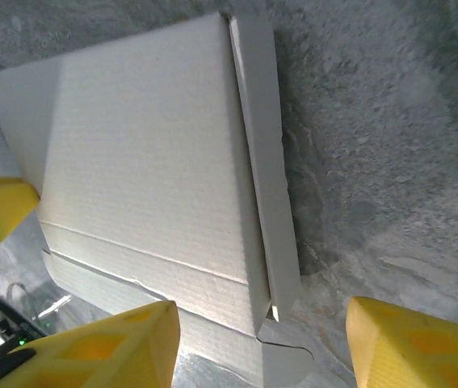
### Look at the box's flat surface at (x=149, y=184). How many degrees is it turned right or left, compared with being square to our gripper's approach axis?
left by 32°

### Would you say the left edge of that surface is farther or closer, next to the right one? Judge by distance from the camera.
farther

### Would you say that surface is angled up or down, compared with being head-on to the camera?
down

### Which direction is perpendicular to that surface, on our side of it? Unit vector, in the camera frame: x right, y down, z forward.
[-0.60, 0.31, -0.73]

